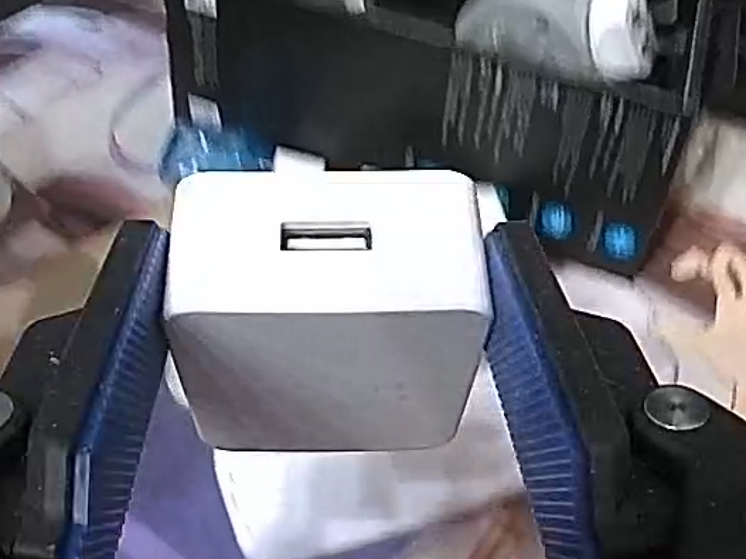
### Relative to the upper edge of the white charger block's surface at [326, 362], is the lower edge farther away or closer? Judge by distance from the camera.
farther away

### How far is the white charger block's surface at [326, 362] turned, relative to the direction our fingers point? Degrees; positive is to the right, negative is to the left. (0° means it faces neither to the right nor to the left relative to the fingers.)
0

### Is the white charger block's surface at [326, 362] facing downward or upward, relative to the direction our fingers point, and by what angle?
down by 23°

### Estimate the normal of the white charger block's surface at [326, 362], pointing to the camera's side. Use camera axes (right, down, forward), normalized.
x=0.03, y=0.81, z=-0.59

